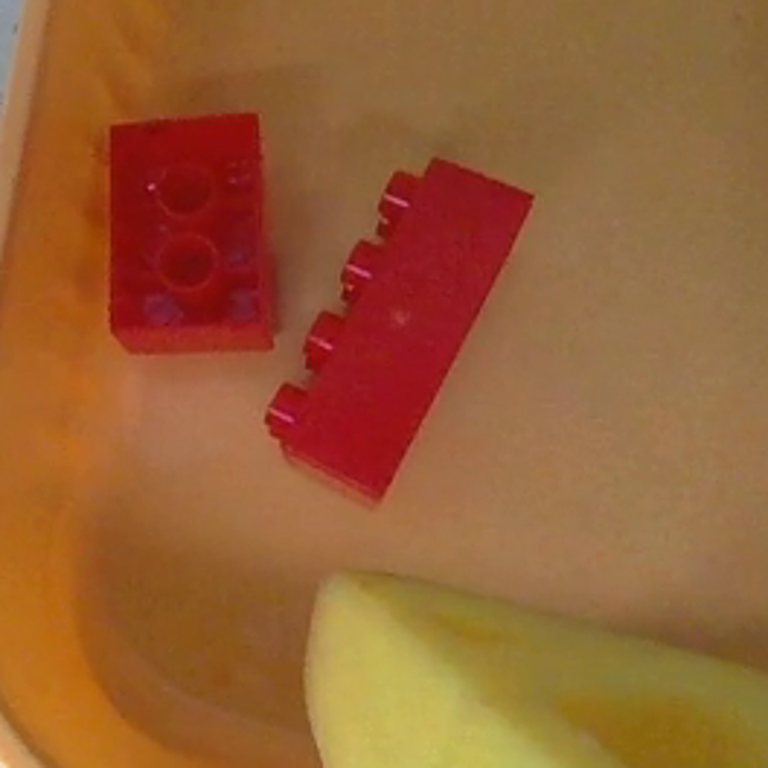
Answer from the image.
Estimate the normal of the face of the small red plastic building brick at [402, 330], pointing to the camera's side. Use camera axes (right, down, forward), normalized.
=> [0.03, -0.16, -0.99]
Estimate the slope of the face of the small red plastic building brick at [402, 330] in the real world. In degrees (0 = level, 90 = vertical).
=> 2 degrees
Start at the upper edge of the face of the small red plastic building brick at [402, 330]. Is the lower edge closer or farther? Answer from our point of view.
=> closer
